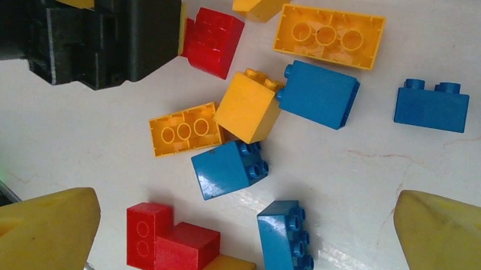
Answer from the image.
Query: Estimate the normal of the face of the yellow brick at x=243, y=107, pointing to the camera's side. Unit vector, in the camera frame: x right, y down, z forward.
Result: [-0.43, 0.07, -0.90]
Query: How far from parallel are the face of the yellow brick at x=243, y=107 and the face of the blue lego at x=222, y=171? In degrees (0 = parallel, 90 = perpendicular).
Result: 1 degree
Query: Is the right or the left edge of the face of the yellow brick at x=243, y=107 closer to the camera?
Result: The right edge
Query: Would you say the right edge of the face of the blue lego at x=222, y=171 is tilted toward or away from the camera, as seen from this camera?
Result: Toward the camera
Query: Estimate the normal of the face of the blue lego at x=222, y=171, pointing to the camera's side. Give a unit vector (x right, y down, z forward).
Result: [-0.44, 0.09, -0.89]
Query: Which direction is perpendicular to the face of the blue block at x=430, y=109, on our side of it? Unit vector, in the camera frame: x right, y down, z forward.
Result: [-0.44, 0.08, -0.90]
